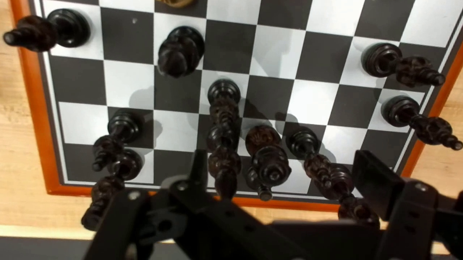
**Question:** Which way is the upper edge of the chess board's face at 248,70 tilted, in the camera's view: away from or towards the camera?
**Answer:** Towards the camera

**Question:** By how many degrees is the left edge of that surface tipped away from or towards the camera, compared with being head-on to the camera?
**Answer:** Towards the camera by 5 degrees

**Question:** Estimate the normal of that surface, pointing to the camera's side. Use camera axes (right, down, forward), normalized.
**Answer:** (0.03, 0.42, -0.91)

